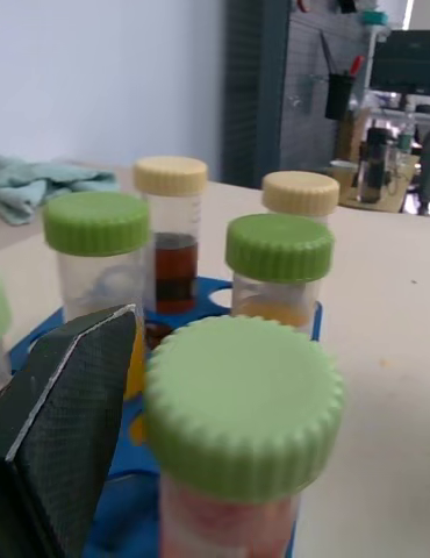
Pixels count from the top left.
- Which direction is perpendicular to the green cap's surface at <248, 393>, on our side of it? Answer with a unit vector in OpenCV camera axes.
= (0.10, -0.87, -0.48)
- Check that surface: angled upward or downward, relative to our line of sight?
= up
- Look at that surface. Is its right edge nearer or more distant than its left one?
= more distant
